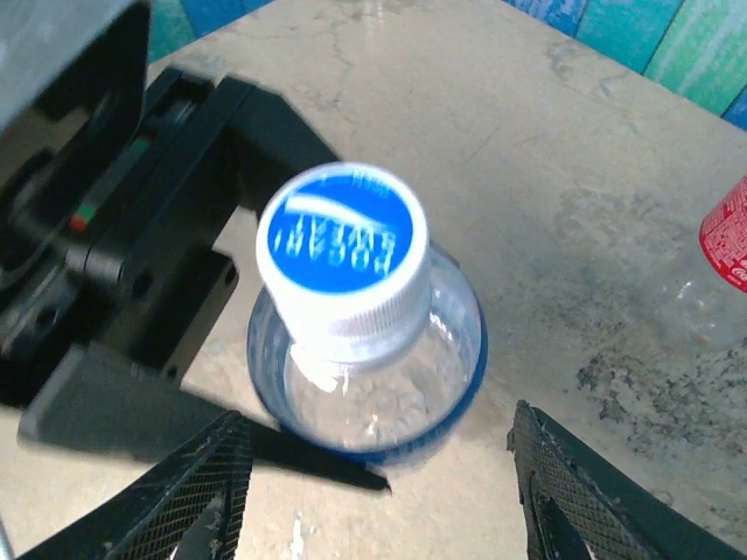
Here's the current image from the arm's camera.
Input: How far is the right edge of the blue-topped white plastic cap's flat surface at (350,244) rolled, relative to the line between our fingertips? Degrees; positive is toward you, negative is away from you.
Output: -3
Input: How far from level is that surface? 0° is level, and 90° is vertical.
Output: 6 degrees
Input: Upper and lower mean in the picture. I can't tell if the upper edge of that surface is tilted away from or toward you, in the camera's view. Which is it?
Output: Away
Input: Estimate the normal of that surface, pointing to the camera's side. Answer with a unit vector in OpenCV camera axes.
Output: [0.02, -0.42, -0.91]
